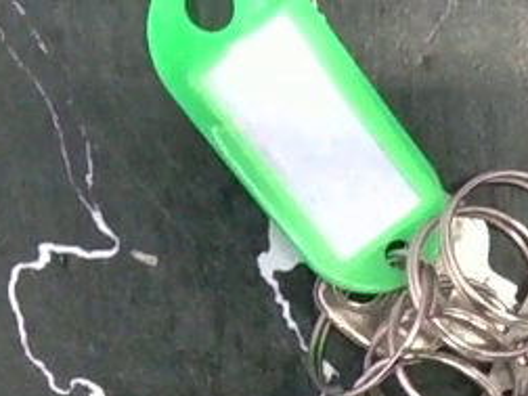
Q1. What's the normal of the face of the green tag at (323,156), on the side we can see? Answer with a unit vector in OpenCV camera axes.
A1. x=-0.14, y=-0.13, z=-0.98

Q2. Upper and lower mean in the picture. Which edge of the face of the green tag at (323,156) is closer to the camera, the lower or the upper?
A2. The lower edge

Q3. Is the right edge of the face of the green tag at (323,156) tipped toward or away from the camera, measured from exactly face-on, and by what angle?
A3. Toward the camera by 5 degrees

